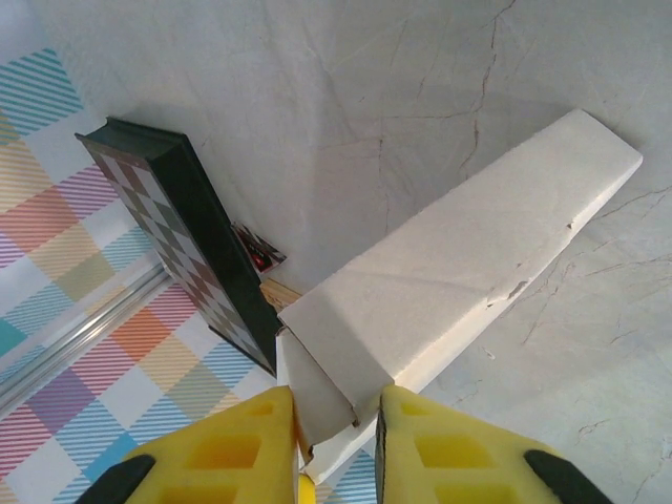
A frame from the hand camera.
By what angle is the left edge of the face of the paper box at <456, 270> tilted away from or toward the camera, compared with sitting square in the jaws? 2 degrees toward
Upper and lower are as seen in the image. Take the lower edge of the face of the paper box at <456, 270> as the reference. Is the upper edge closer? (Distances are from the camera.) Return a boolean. false
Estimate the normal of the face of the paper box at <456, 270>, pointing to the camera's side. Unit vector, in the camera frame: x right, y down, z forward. x=0.03, y=-0.54, z=-0.84
